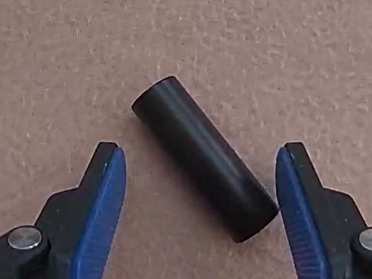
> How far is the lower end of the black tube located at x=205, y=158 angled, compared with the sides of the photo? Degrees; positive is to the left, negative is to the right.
-38
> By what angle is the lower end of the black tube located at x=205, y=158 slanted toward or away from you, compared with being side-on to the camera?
0 degrees.
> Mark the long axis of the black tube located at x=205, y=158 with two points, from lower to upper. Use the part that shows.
x=262, y=228 and x=150, y=86
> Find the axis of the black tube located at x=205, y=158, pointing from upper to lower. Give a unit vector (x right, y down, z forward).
(0.61, 0.79, -0.06)
